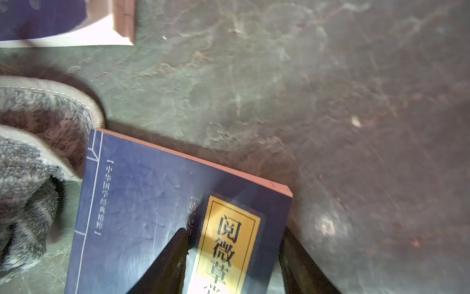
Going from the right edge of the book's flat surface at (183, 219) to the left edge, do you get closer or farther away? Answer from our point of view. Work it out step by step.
Normal (right, down, forward): (-0.20, 0.03, -0.98)
Result: Farther away.

